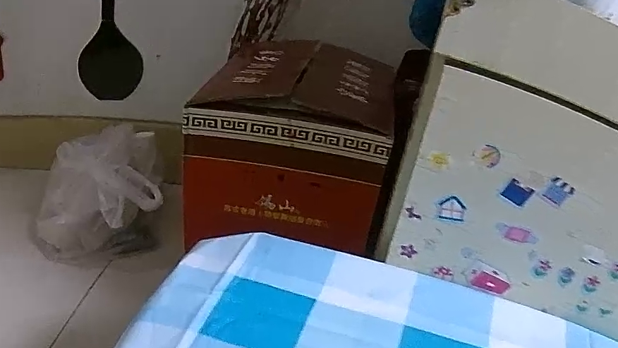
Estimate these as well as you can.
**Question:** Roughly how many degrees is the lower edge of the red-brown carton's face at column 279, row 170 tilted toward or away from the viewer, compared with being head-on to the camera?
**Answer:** away by 24 deg

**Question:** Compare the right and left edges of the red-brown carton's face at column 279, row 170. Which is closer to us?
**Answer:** right

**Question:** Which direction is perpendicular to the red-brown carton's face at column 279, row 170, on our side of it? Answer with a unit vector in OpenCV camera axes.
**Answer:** x=-0.14, y=0.41, z=-0.90

